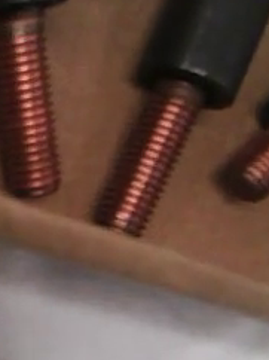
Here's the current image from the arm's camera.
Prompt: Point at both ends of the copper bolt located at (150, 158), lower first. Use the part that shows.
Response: (115, 230) and (186, 82)

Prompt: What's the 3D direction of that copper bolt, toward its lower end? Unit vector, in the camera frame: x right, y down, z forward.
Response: [-0.41, 0.91, -0.08]

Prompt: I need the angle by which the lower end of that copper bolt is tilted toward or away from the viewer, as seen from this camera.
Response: 7 deg toward.

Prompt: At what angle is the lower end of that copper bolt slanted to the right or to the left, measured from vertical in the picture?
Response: 25 deg left.

